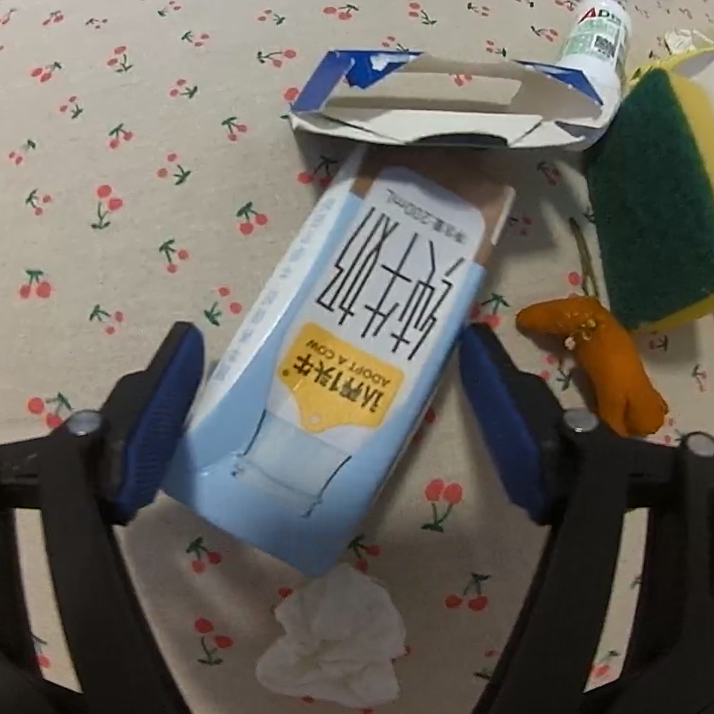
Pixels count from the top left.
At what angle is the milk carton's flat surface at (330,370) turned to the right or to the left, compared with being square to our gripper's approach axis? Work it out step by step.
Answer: Normal (right, down, forward): (0.14, -0.13, -0.98)
Fingers: (-0.06, -0.54, 0.84)
Result: 5 degrees right
